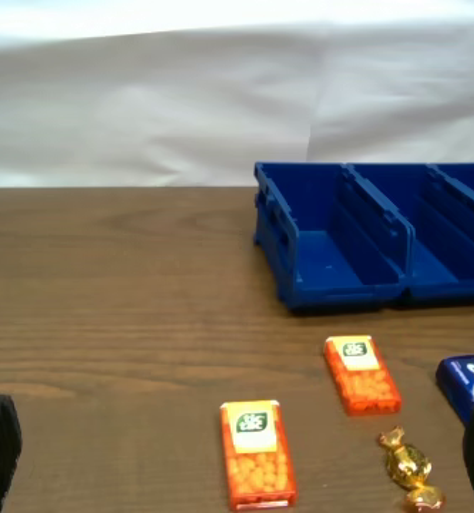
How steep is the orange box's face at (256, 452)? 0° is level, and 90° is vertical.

5°

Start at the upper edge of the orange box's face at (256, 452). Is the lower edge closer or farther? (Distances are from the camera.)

closer

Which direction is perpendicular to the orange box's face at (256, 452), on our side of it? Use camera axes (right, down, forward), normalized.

(0.03, -0.81, -0.59)

